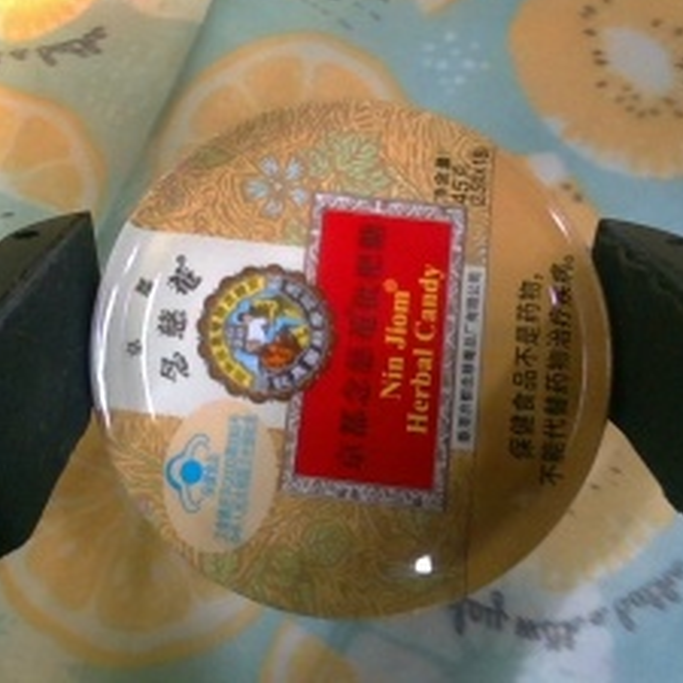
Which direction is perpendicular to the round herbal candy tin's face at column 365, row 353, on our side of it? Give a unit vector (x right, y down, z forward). (0.01, -0.06, -1.00)
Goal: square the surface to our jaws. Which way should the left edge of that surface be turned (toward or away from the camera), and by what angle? turn it 3° toward the camera
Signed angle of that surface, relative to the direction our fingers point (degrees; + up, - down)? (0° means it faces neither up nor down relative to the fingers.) 23
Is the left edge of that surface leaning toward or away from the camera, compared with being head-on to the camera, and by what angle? 3° toward the camera
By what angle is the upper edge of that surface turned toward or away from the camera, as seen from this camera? 2° away from the camera
